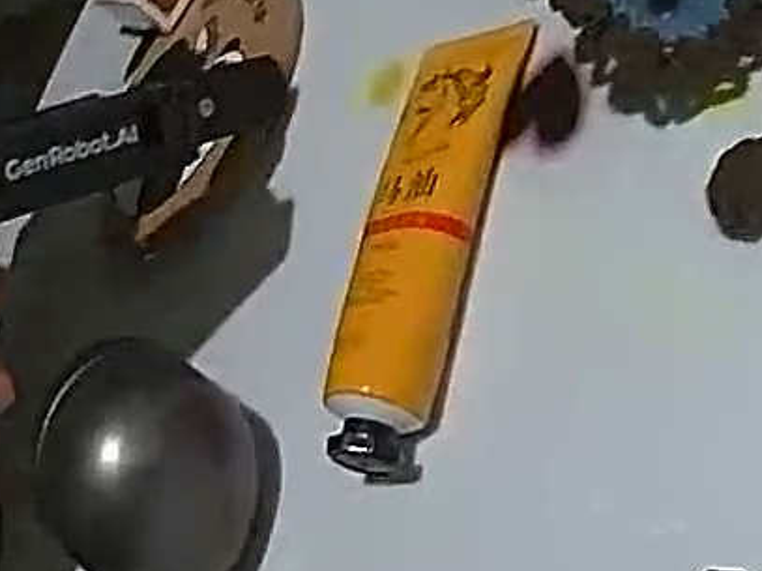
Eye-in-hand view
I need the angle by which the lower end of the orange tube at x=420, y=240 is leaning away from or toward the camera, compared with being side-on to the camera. toward the camera by 28 degrees
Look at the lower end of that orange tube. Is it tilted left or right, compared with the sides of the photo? left
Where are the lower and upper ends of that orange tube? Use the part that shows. x=366, y=477 and x=494, y=8
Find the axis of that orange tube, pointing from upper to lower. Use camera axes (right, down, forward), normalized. (-0.25, 0.88, -0.41)
